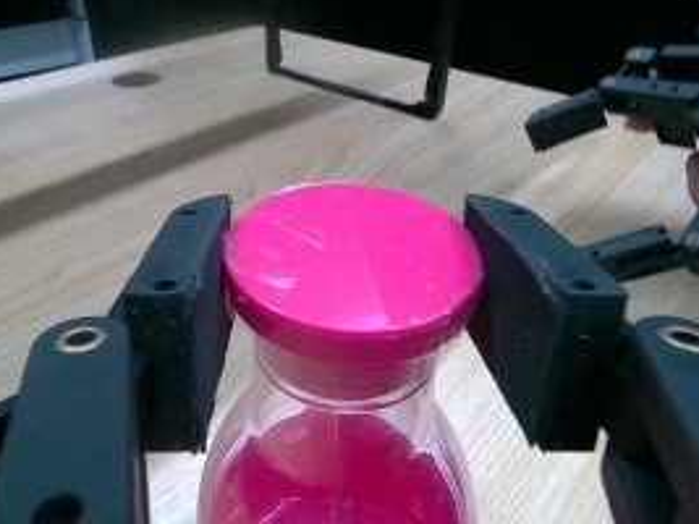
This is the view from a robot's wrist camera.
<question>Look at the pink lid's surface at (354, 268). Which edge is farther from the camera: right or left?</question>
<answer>Right.</answer>
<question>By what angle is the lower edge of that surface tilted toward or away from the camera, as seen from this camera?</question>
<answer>Toward by 52°.</answer>
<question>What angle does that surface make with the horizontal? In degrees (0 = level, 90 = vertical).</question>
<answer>3°.</answer>
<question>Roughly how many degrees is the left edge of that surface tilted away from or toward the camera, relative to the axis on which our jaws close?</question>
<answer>Toward by 3°.</answer>
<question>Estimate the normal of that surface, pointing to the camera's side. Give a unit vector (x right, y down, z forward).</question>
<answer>(0.11, -0.79, -0.60)</answer>
